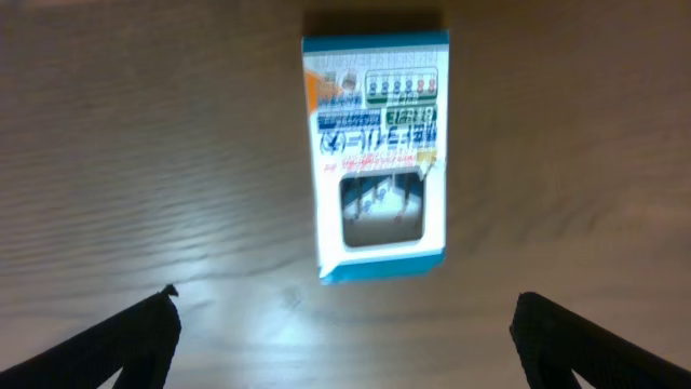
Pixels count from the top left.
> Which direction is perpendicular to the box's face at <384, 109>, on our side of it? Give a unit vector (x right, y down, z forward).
x=0.14, y=0.30, z=-0.94
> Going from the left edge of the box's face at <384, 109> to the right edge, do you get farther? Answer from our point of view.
yes
